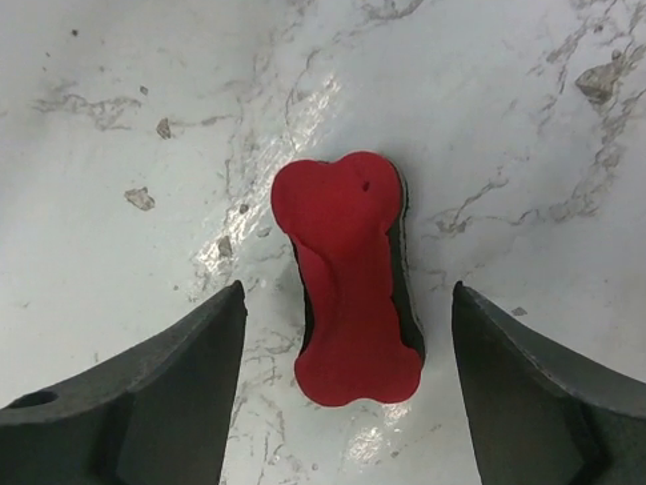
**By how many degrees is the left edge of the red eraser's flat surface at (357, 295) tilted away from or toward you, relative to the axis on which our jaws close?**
Away from me by 1°.

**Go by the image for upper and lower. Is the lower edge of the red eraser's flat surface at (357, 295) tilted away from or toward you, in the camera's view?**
Away from me.

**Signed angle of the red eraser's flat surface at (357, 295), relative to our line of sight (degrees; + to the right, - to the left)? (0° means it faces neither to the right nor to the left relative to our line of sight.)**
-1

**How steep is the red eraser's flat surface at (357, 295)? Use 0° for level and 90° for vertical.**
9°.

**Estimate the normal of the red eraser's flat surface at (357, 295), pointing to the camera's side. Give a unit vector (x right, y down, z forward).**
(-0.08, 0.21, -0.97)

